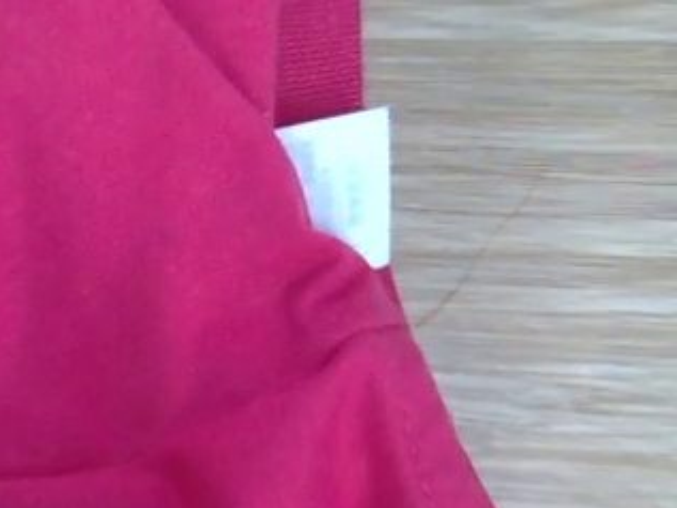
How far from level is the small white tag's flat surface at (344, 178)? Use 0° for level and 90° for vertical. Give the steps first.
Normal (right, down, forward): [0.34, -0.02, -0.94]
Up: [0.23, 0.00, -0.97]
Result: 7 degrees.
